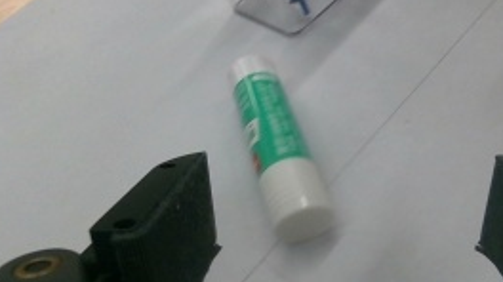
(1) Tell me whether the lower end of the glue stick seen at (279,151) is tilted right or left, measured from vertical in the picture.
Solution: right
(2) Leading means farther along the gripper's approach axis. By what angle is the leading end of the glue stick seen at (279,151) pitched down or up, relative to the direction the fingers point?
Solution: up by 42°
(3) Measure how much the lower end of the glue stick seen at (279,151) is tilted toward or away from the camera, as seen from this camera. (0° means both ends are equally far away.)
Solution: toward by 42°
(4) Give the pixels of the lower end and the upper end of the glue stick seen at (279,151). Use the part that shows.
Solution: (309,238) and (246,56)
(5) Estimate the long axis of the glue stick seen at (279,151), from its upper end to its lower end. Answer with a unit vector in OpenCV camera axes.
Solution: [0.21, 0.71, -0.67]
